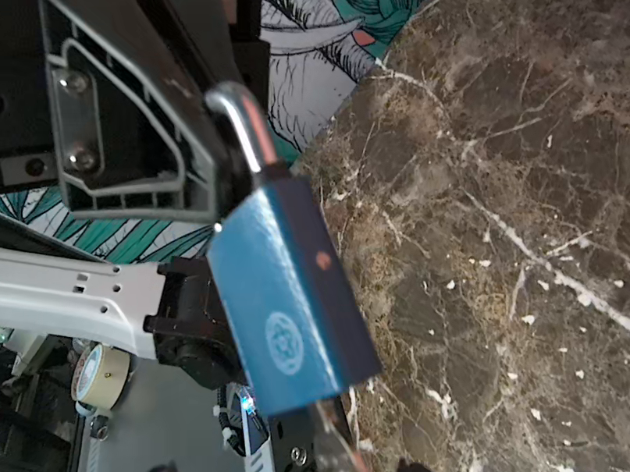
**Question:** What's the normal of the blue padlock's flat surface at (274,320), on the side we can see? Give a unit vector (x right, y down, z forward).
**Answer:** (-0.64, 0.14, -0.75)

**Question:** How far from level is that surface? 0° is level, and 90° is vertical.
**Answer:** 35°

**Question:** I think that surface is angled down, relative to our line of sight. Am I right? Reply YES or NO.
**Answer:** YES

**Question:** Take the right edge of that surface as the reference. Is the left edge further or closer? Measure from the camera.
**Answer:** further

